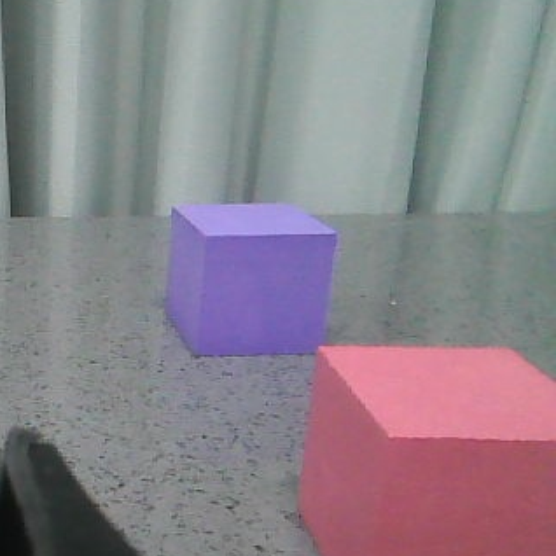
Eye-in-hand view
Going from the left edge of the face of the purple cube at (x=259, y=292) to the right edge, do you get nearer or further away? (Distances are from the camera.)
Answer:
further away
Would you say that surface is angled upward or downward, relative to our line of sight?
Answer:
down
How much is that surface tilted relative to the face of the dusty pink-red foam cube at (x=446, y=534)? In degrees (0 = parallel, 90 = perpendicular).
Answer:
7°
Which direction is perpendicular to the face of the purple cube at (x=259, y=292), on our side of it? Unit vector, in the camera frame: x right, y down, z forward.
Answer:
(0.34, 0.33, -0.88)
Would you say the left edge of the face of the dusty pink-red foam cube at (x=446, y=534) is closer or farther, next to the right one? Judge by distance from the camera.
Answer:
closer
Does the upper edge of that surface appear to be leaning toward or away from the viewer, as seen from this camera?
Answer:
toward
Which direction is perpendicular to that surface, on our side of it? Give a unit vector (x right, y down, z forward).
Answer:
(0.23, 0.32, -0.92)
